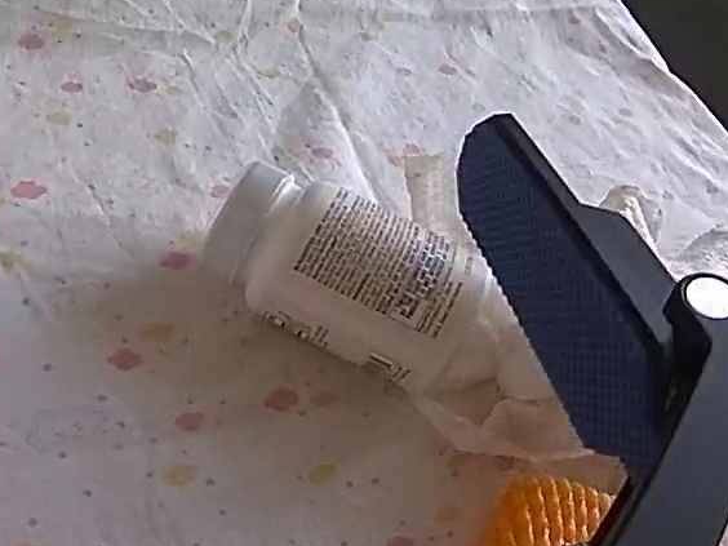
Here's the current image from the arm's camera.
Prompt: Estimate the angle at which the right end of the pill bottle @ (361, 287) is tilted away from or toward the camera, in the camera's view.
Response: away by 3 deg

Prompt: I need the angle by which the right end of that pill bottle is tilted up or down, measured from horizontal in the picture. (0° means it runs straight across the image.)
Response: down by 29 deg

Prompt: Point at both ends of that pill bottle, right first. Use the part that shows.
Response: (504, 361) and (221, 207)

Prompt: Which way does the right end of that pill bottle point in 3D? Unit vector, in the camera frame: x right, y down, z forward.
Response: x=0.87, y=0.50, z=0.04

